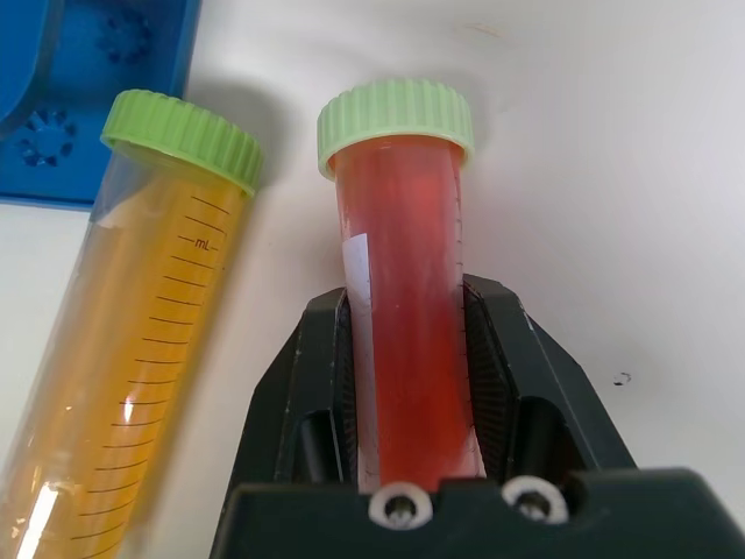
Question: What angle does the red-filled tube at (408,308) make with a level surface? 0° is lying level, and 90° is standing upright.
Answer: 4 degrees

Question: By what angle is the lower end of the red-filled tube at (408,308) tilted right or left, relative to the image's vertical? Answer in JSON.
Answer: {"direction": "right", "degrees": 6}

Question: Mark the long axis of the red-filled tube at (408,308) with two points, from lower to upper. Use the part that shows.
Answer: (426,490) and (391,136)

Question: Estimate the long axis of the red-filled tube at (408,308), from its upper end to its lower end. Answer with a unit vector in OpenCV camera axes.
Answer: (0.09, 0.99, -0.04)

